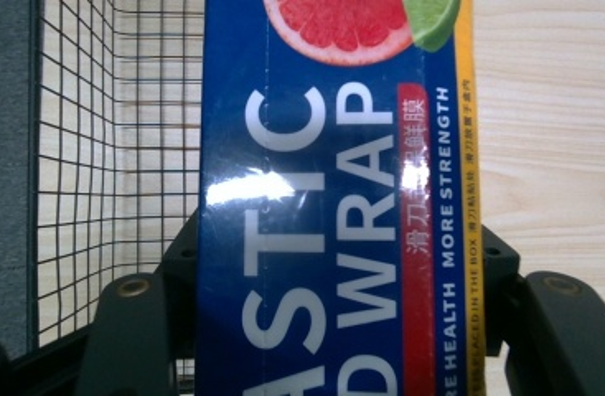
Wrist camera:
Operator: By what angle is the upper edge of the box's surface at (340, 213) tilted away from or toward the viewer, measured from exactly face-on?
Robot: 2° away from the viewer
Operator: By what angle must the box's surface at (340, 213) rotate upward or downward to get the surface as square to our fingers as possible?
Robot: turn it 21° downward
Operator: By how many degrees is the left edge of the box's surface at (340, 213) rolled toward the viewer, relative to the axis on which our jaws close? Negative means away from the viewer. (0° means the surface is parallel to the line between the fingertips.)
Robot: 0
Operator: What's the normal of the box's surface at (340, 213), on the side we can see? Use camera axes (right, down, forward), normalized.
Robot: [0.04, -0.07, -1.00]
